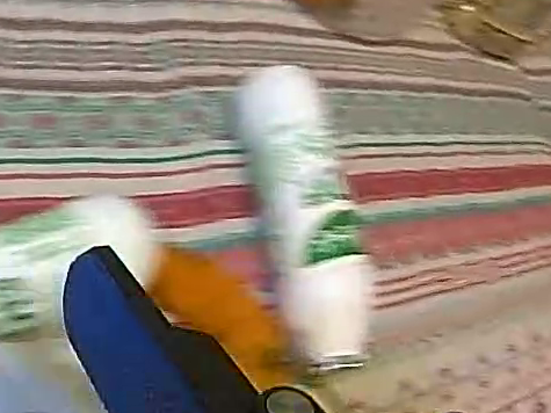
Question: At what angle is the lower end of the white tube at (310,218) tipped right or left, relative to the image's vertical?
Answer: Right by 14°.

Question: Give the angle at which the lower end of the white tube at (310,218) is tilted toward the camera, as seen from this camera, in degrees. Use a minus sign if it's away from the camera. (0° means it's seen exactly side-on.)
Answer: 16

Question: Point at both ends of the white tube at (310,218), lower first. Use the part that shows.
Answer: (339,371) and (265,68)

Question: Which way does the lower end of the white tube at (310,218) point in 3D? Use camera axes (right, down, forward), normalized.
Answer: (0.27, 0.91, -0.30)

